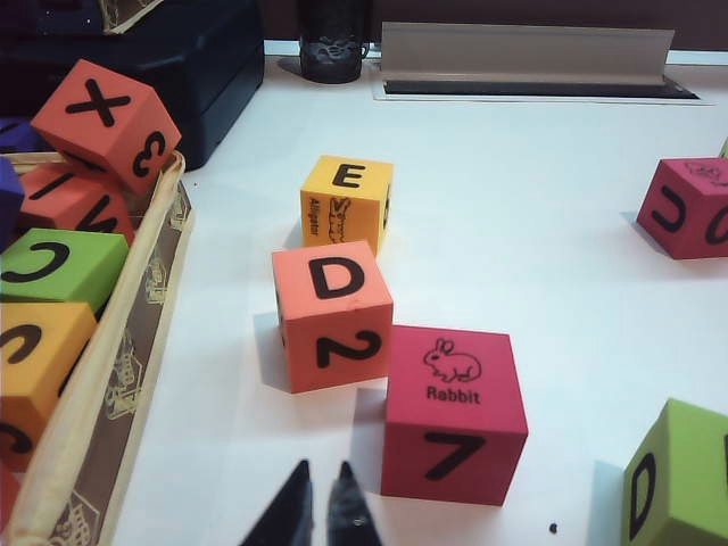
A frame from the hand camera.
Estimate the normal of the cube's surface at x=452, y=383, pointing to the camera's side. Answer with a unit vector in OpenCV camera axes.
x=0.04, y=-0.78, z=-0.62
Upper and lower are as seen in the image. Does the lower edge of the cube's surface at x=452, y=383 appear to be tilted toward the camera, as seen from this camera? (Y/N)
Y
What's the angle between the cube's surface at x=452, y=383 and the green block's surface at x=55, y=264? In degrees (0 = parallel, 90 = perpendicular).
1 degree.
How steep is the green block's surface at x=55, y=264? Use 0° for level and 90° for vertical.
0 degrees.
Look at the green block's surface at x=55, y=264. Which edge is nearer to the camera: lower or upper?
Lower.
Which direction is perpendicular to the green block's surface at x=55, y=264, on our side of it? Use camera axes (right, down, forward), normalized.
x=0.02, y=-0.78, z=-0.63
